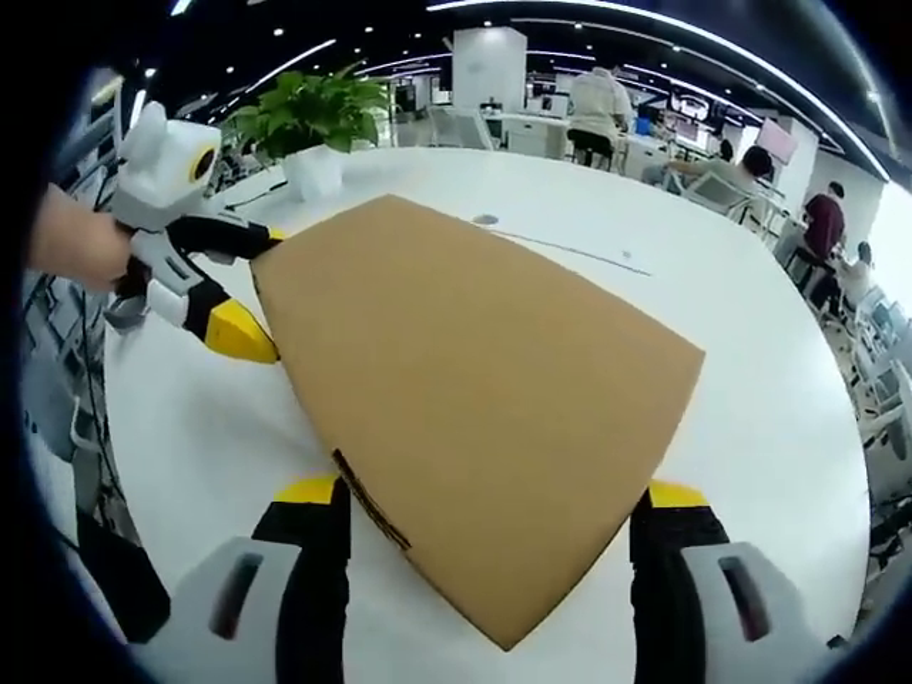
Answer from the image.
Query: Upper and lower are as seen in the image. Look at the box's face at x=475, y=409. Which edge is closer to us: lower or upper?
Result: Lower.
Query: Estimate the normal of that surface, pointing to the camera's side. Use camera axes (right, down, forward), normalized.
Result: (-0.08, -0.68, -0.72)
